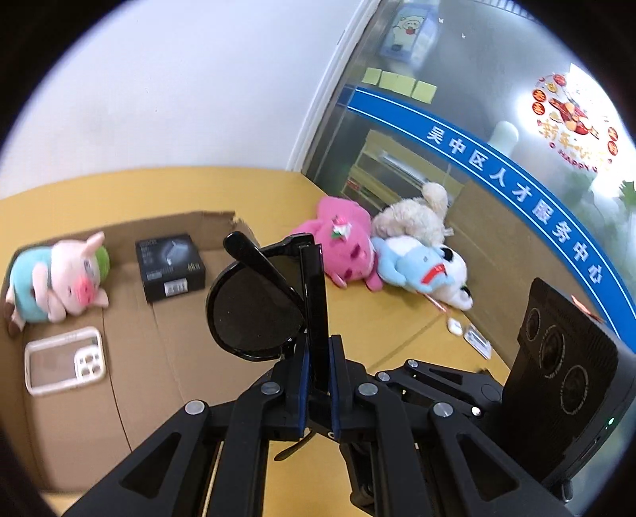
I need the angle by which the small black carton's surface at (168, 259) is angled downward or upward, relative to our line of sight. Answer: 49 deg up
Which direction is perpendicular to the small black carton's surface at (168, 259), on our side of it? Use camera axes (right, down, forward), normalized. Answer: x=0.36, y=-0.75, z=-0.56
